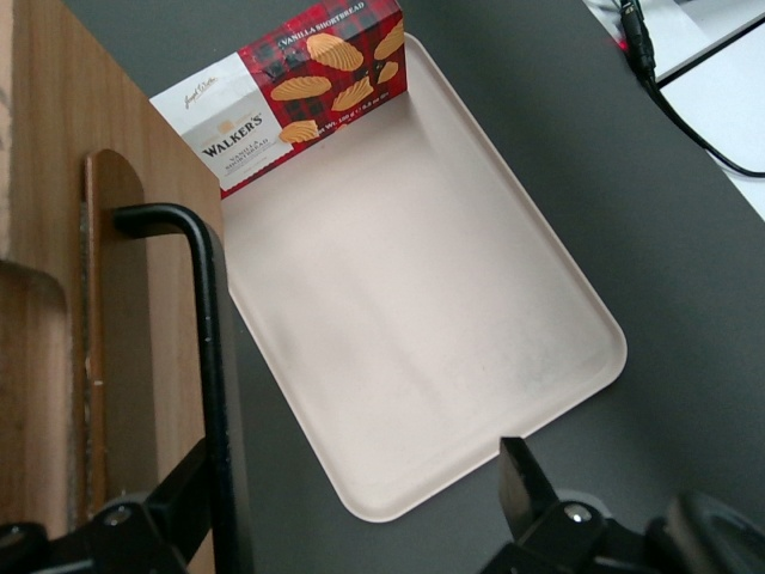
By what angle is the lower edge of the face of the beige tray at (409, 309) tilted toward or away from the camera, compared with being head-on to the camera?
Toward the camera by 7°.
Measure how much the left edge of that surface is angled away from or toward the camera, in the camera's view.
0°.
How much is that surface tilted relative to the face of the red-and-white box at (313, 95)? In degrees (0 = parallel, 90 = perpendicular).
87°.
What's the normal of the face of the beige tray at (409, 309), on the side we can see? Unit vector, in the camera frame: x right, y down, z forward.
[-0.06, -0.17, -0.98]
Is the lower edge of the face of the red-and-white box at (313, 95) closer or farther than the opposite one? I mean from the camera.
Farther.
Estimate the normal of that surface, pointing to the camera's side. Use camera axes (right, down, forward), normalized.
[0.49, 0.84, -0.23]
